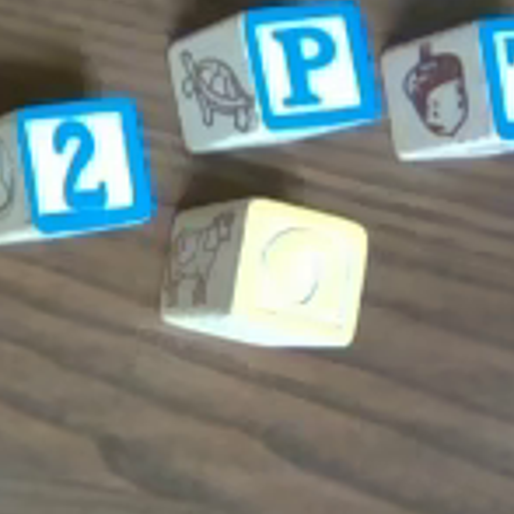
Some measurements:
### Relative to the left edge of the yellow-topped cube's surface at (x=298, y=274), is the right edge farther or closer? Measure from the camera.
farther

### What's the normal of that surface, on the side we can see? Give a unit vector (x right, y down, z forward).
(0.57, -0.05, -0.82)

